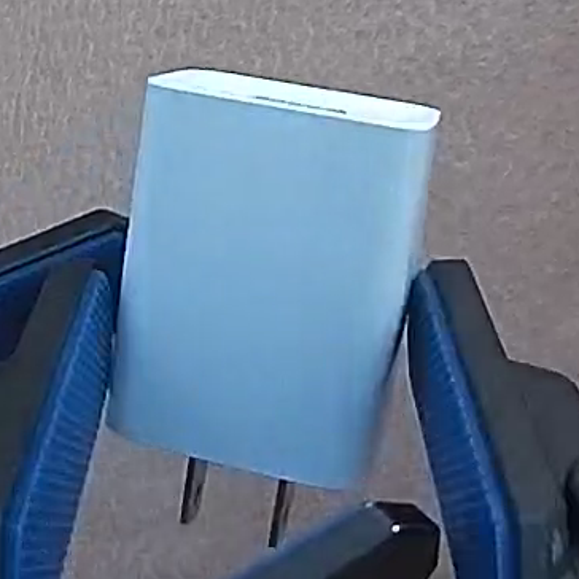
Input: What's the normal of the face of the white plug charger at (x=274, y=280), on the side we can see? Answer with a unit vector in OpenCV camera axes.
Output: x=-0.17, y=0.30, z=-0.94
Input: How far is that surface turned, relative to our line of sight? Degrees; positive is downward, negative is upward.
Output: 17
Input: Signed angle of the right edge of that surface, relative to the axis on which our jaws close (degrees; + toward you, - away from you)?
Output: 12
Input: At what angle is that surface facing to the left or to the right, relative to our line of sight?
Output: left by 11°
